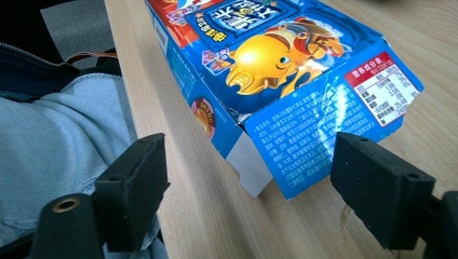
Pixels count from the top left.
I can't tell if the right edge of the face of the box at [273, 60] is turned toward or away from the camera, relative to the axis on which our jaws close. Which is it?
toward
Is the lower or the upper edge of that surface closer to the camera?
lower
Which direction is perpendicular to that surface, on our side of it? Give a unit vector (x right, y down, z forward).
x=-0.18, y=-0.49, z=-0.85
